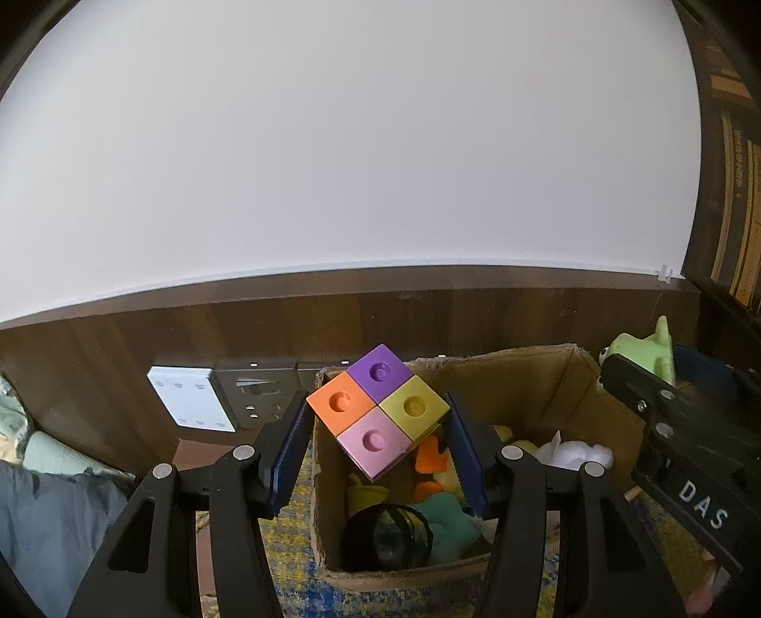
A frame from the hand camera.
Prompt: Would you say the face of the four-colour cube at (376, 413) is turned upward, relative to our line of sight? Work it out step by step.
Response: Normal (right, down, forward): [-0.02, -0.61, -0.79]
Result: Yes.

